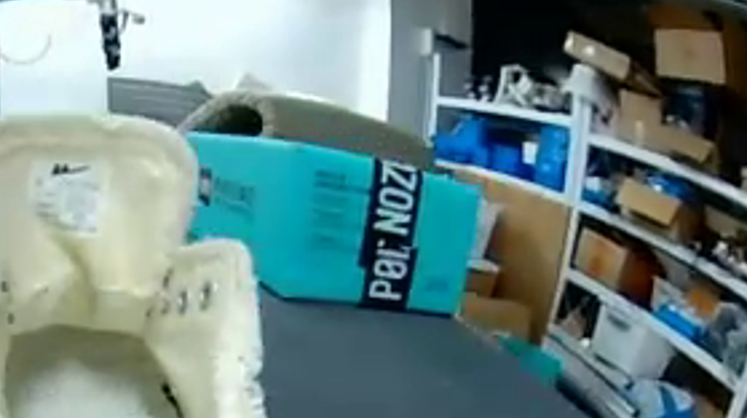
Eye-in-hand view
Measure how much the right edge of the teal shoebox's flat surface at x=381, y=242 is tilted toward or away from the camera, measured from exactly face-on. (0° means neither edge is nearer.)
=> 35 degrees away
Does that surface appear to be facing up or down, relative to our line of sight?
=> down
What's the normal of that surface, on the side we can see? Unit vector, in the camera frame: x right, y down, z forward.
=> x=0.55, y=0.18, z=-0.82
